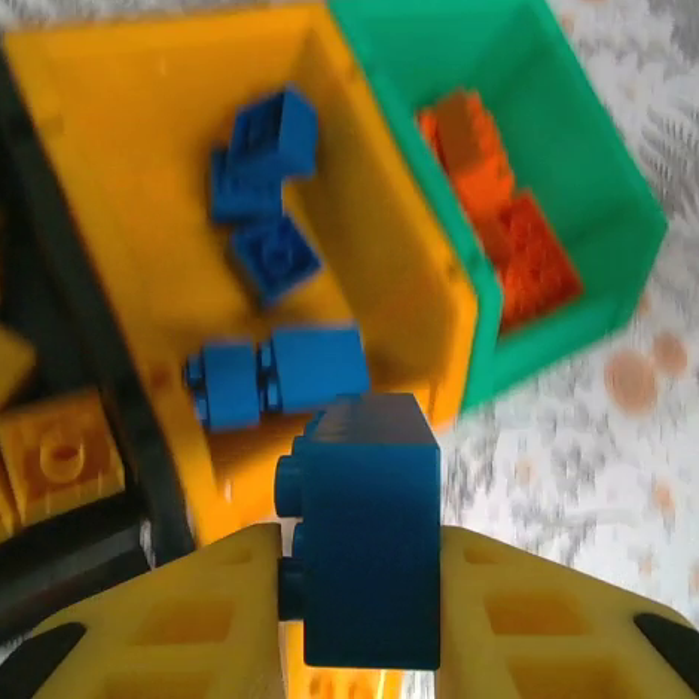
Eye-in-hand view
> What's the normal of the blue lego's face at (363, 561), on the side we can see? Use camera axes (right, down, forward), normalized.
x=-0.05, y=0.02, z=-1.00
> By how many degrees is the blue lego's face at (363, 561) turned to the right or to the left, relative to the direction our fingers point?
2° left
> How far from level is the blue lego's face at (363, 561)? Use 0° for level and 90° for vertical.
28°
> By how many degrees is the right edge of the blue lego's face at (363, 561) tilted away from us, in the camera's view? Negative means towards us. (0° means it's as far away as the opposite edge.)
-2
